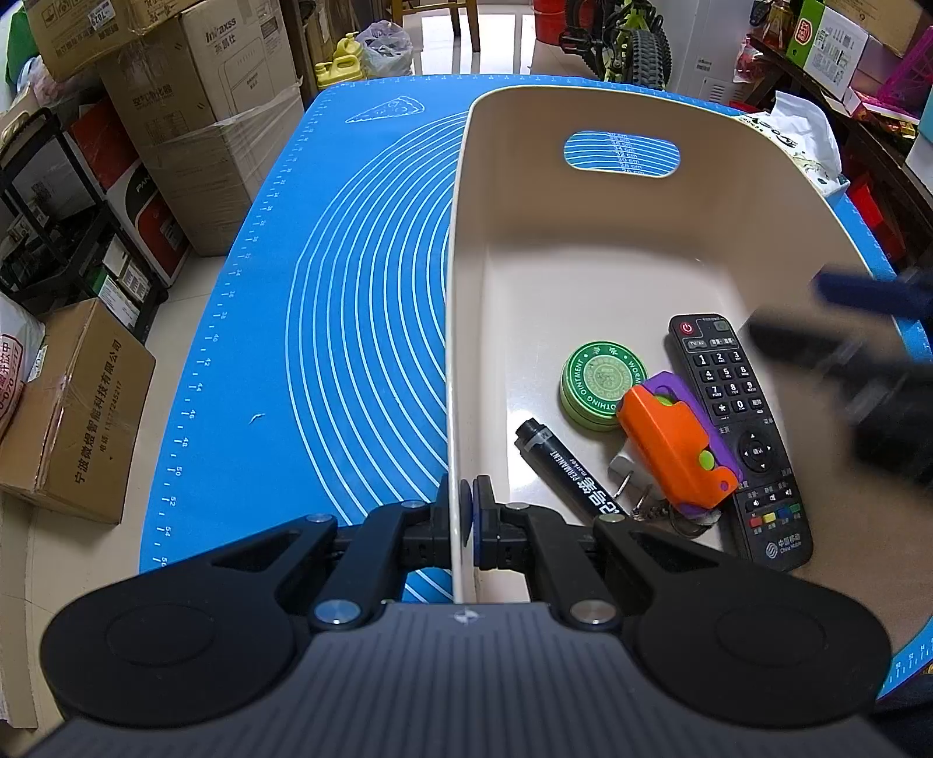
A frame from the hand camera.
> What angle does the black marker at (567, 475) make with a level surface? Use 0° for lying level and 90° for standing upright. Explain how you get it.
Ends: lower (615, 524); upper (519, 426)
Axis, upper to lower (right, down, forward): (0.64, 0.66, -0.41)
Up: (-0.03, -0.47, -0.88)
Result: 1 deg.
